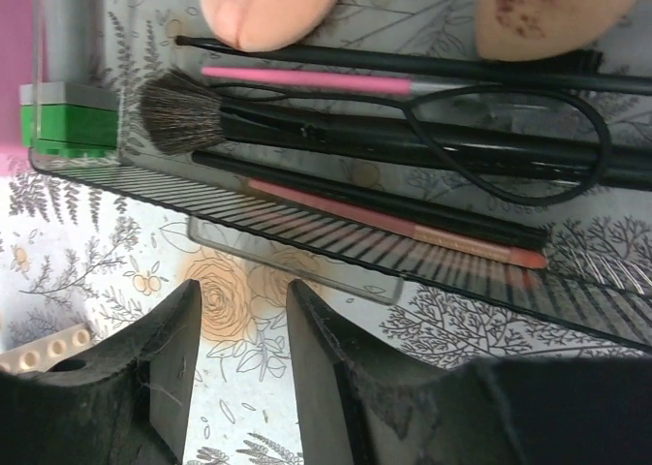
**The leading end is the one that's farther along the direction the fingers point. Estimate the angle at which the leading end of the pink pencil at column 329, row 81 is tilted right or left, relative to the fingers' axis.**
Left by 61 deg

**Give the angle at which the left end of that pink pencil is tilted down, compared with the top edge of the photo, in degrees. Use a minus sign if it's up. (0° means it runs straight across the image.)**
-4

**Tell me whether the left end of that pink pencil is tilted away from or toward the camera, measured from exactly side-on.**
Away

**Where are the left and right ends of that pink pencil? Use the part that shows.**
column 201, row 71 and column 467, row 91

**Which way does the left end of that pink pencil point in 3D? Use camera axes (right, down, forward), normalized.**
[-0.93, -0.23, 0.28]

